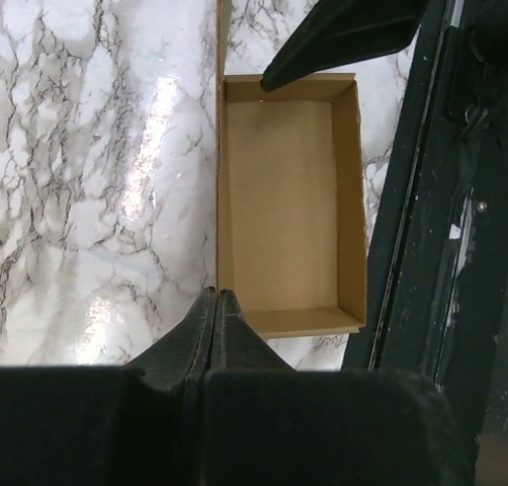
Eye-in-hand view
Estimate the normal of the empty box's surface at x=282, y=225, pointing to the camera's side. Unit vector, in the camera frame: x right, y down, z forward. [0.07, 0.11, -0.99]
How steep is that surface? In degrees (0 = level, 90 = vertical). 17°.
